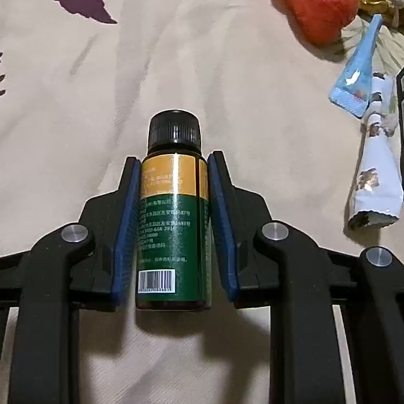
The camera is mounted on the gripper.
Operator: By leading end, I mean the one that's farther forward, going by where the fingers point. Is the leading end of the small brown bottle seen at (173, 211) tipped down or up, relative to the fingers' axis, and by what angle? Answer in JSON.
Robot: {"direction": "up", "degrees": 35}
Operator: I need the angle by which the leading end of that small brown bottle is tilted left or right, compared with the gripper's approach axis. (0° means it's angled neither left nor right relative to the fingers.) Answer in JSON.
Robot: {"direction": "right", "degrees": 3}
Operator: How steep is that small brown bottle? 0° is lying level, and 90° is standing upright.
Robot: 1°
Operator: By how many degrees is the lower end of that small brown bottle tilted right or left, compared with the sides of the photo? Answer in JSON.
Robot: {"direction": "left", "degrees": 3}
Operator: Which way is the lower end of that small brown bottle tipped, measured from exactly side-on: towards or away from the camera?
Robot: towards
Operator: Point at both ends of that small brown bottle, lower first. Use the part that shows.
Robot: (169, 311) and (178, 110)
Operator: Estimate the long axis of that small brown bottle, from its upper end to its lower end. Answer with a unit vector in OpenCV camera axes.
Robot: x=0.00, y=0.94, z=-0.34
